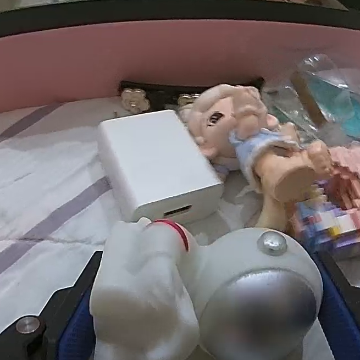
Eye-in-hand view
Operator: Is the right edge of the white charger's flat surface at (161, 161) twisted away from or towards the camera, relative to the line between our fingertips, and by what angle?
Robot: 9° away from the camera
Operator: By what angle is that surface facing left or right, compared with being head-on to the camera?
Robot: 5° right
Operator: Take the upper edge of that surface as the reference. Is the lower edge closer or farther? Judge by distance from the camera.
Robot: Closer
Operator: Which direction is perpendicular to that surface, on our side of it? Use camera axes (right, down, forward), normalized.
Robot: (0.11, -0.61, -0.79)
